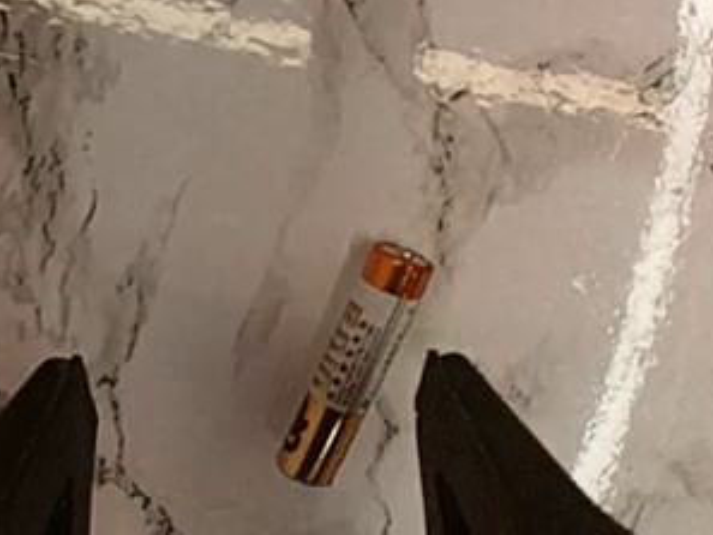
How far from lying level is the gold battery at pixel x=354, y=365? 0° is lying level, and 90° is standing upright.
4°.
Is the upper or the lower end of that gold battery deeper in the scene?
The lower end.
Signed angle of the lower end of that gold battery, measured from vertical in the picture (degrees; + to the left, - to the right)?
25
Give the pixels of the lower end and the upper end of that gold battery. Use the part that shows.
x=298, y=482 and x=407, y=248
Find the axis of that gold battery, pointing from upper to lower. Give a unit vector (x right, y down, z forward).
[-0.38, 0.91, 0.17]
